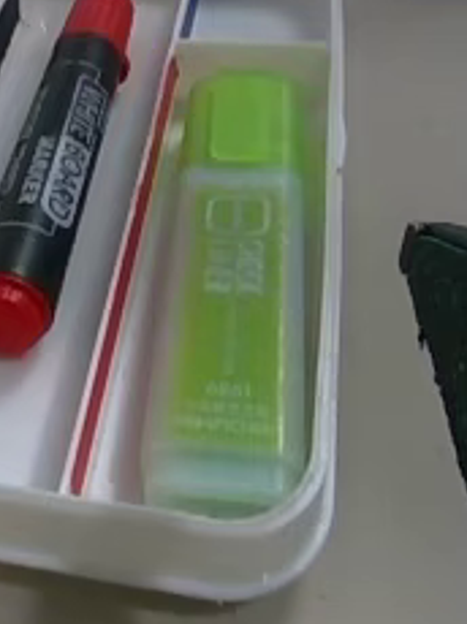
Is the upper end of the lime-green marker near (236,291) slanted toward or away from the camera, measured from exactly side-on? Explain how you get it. Ends: upper (247,71); lower (223,517)
Axis, lower to upper (right, down, forward): [0.05, -0.72, 0.69]
Result: Away from the camera
